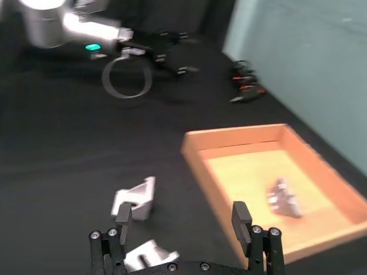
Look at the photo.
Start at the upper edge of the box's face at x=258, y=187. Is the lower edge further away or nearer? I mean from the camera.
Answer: nearer
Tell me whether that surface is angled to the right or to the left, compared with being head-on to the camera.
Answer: right
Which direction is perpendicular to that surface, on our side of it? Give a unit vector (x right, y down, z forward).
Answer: x=0.24, y=-0.74, z=-0.63
